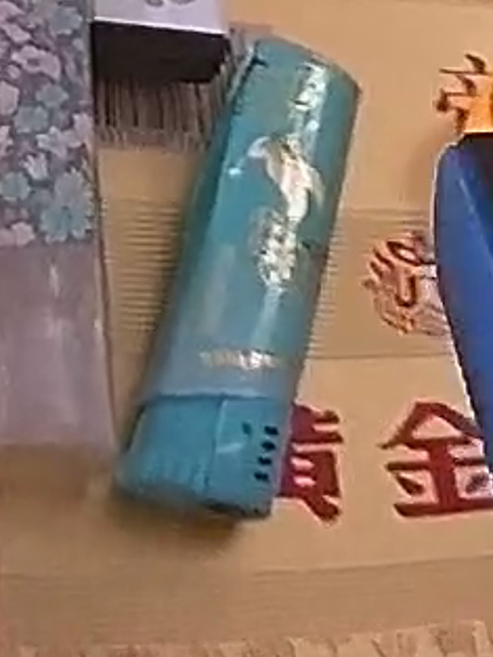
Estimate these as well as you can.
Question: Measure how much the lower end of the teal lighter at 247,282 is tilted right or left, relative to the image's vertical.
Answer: 14° left.

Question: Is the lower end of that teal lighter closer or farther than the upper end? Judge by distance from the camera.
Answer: Closer.

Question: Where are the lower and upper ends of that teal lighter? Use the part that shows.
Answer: 187,516 and 303,45

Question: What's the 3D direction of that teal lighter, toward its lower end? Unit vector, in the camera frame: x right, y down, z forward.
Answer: [-0.20, 0.87, -0.44]

